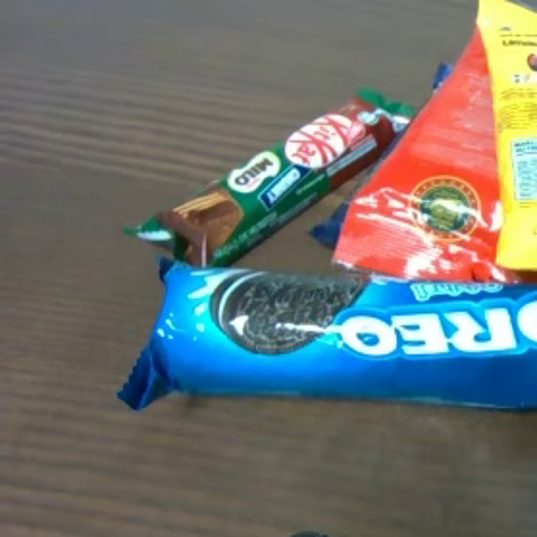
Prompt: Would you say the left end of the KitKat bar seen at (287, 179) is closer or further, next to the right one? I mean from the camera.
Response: Closer

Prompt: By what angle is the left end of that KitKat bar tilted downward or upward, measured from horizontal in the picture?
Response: Downward by 34°

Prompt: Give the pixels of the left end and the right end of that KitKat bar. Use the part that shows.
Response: (159, 265) and (404, 101)

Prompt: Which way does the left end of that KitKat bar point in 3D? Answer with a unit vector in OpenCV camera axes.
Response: x=-0.70, y=0.61, z=-0.37

